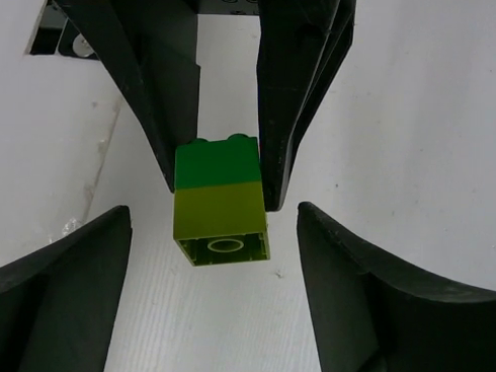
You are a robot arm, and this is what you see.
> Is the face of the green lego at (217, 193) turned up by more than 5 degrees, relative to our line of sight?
yes
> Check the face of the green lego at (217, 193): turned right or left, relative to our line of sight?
left
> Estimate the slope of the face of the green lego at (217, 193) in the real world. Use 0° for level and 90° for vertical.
17 degrees
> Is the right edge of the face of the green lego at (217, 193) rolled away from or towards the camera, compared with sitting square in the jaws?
towards
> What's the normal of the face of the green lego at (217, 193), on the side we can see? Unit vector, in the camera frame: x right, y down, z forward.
[-0.13, -0.48, -0.87]
